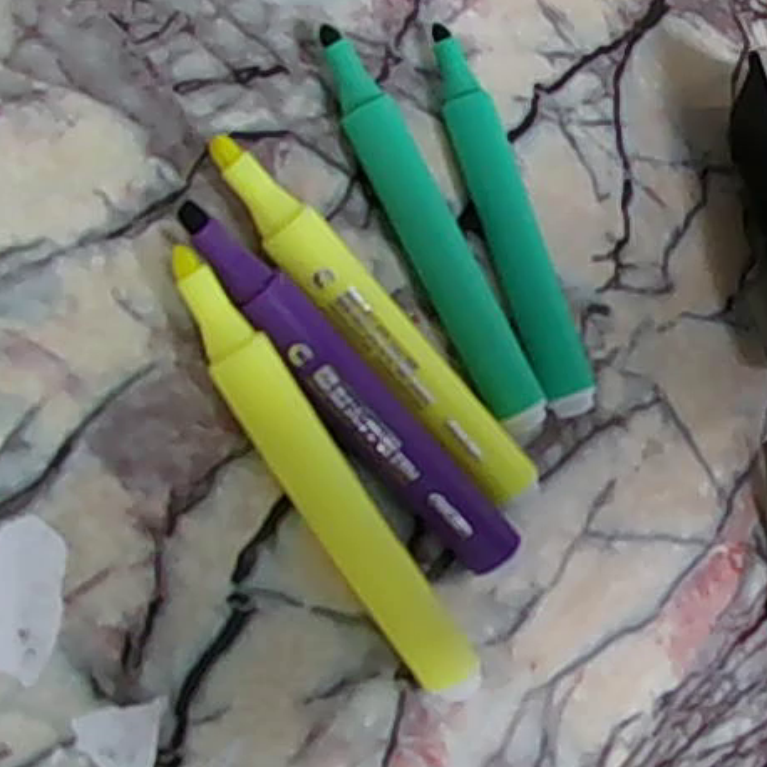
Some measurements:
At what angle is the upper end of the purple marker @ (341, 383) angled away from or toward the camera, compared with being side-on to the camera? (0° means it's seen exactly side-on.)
17° toward the camera.
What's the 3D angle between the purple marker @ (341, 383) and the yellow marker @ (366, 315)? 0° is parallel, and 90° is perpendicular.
2°.
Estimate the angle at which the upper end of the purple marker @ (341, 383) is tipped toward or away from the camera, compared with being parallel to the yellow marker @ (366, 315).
1° toward the camera.
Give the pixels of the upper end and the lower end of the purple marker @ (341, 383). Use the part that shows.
(185, 203) and (504, 562)
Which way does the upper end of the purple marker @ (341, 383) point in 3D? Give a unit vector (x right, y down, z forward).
(-0.63, -0.71, -0.30)
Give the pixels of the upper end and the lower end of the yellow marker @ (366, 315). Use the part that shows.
(212, 139) and (526, 493)
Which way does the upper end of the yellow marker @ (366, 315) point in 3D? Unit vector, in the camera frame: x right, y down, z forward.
(-0.65, -0.70, -0.29)
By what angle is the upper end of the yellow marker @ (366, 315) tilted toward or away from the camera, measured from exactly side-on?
14° toward the camera.
